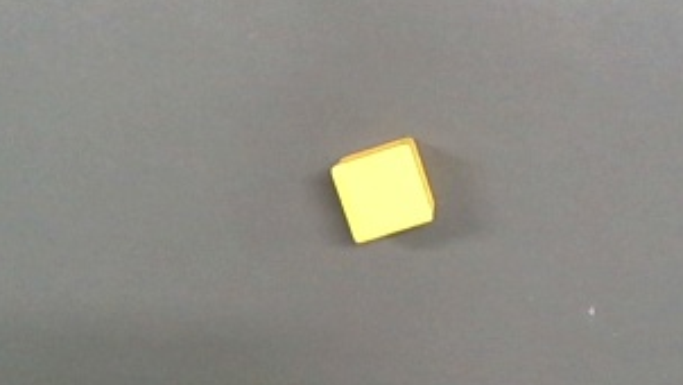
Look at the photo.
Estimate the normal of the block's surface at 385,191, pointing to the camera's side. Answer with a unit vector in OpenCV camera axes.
[-0.09, 0.04, -0.99]

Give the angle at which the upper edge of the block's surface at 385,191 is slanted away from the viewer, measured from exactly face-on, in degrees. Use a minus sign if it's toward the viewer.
-2

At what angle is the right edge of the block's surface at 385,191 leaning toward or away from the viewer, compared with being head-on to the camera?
2° toward the viewer

